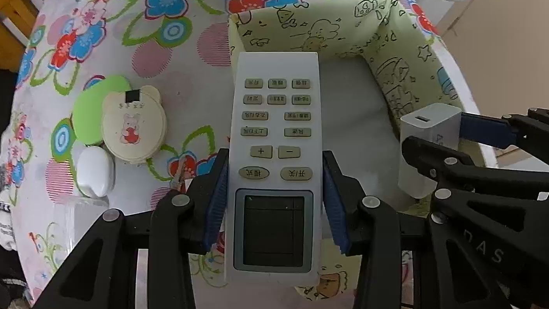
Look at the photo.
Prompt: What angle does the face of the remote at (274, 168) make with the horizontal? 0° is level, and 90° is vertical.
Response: 6 degrees

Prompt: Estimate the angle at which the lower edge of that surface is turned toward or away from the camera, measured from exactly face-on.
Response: 7 degrees toward the camera

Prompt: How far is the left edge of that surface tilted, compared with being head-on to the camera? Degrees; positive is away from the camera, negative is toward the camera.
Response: 3

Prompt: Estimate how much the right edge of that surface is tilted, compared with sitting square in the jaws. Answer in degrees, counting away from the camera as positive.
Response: -4

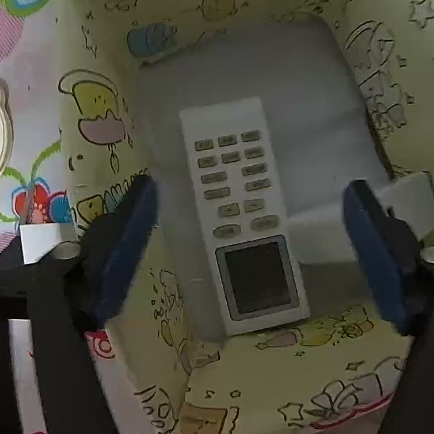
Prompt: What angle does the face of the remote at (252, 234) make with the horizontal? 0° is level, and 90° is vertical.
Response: 3 degrees

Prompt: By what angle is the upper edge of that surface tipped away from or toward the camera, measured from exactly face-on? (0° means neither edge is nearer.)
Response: 5 degrees toward the camera

